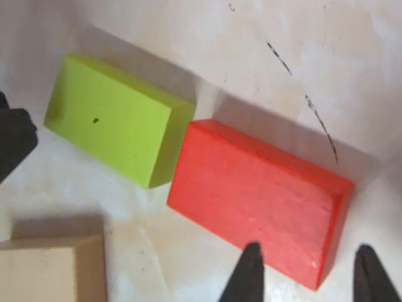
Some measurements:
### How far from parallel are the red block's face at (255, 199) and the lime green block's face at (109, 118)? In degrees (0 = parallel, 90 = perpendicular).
1 degree

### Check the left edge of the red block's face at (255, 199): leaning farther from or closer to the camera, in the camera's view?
Farther

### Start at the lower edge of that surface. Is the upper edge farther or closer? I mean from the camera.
Closer

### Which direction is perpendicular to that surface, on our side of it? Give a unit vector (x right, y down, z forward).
[-0.56, 0.10, -0.82]

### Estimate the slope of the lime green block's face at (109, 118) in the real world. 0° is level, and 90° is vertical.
1 degree

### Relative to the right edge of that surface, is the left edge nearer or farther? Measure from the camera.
Farther

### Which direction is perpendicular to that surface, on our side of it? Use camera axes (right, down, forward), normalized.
[-0.58, 0.10, -0.81]

